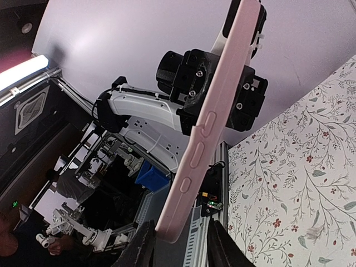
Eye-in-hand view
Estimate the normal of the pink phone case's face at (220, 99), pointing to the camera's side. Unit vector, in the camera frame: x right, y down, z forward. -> [0.06, -0.01, -1.00]
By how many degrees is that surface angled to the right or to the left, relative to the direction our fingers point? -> 5 degrees to the right
